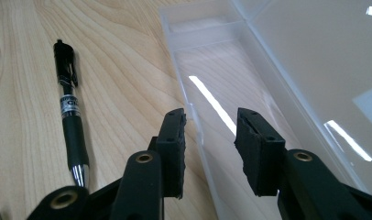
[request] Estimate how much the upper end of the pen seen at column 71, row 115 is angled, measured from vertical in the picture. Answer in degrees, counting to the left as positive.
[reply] 7
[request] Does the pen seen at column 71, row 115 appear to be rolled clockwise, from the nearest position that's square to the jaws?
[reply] No
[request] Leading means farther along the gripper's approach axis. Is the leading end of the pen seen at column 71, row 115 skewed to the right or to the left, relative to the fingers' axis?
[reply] To the left
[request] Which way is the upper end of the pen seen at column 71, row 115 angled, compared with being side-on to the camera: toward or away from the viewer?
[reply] Away from the viewer
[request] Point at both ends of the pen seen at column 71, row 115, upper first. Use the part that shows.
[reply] column 62, row 39 and column 80, row 189
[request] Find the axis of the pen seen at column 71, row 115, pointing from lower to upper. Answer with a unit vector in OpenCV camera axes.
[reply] (-0.38, -0.77, 0.50)
